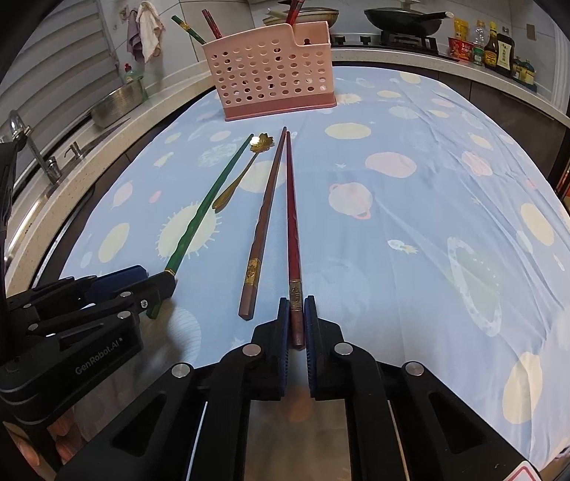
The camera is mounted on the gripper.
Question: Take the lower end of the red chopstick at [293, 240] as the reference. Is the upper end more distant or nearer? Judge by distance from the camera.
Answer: More distant.

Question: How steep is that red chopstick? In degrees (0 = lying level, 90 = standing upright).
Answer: 2 degrees.

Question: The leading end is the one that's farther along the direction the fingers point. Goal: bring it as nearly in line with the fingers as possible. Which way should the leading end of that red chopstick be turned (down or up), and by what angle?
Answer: Turn it down by 38 degrees.

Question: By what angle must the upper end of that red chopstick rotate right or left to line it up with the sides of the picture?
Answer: Turn it right by 3 degrees.

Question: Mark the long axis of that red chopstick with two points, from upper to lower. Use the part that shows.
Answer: [288, 130] and [298, 349]

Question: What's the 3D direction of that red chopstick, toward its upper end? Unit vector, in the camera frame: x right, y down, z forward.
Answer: (-0.01, -0.77, 0.64)

